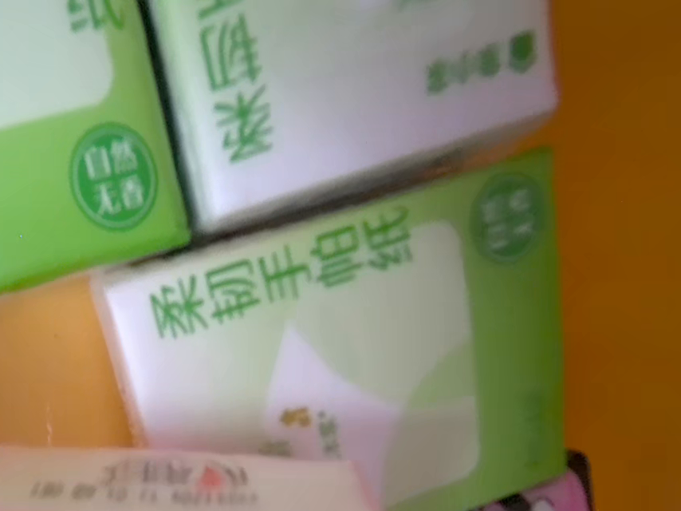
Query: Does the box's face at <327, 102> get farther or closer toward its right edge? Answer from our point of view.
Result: farther
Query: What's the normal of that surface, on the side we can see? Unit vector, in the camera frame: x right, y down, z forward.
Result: x=0.41, y=-0.05, z=-0.91
